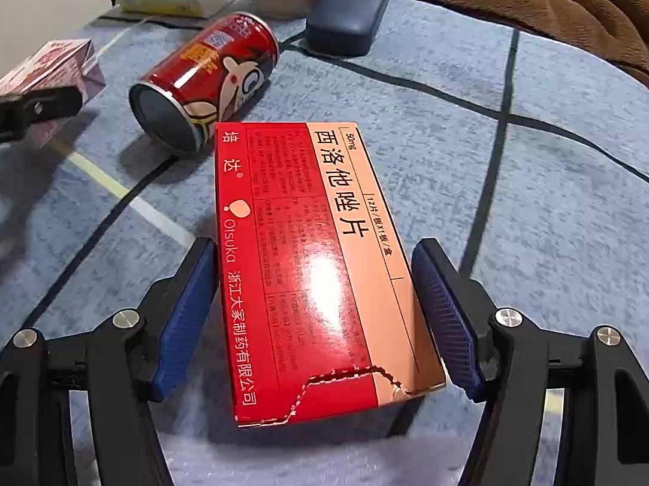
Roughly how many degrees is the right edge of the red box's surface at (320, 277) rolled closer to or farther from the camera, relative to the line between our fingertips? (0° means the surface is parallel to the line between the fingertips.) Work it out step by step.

Normal (right, down, forward): x=0.17, y=-0.50, z=-0.85
Line between the fingertips: x=1.00, y=0.00, z=0.04
Result: farther from the camera by 8°

